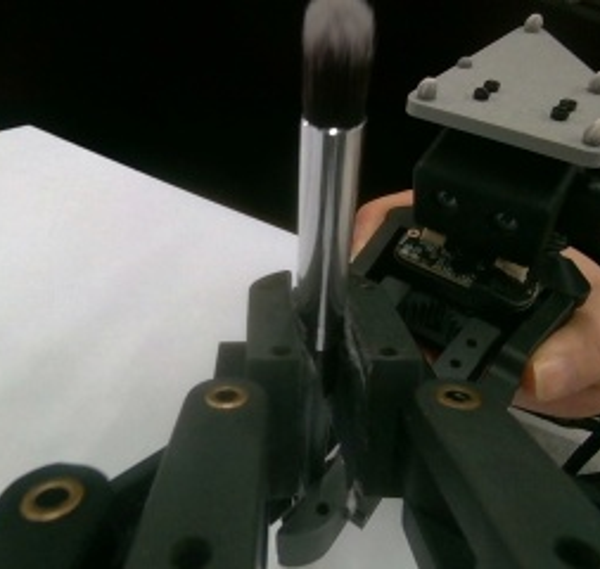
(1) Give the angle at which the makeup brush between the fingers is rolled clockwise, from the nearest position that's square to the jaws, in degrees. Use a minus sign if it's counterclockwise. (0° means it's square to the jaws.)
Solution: 2
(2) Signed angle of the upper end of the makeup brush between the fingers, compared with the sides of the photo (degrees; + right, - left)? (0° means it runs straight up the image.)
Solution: 5
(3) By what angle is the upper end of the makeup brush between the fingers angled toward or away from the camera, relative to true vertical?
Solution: toward the camera by 3 degrees
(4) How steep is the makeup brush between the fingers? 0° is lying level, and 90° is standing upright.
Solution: 74 degrees
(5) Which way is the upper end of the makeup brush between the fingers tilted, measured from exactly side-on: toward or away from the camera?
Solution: toward the camera
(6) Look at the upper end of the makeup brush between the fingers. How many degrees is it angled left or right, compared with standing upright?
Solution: left by 16 degrees
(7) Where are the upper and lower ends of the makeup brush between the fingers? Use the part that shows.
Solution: (x=346, y=0) and (x=314, y=354)
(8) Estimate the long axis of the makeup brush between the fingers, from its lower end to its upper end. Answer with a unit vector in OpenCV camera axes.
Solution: x=0.06, y=-0.87, z=-0.48
